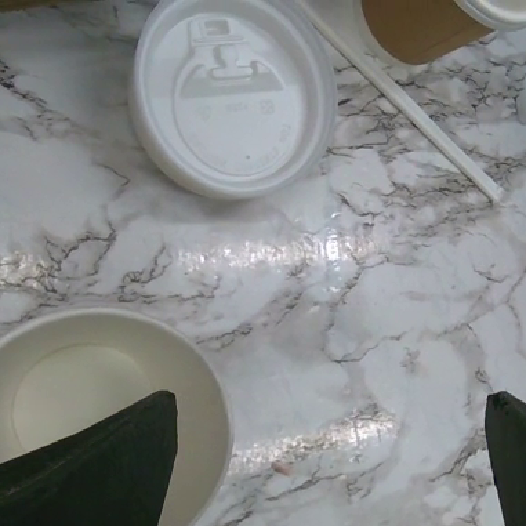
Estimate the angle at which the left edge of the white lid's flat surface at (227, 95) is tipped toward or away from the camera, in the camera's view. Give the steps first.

Normal (right, down, forward): [0.31, 0.00, -0.95]
Result: 16° toward

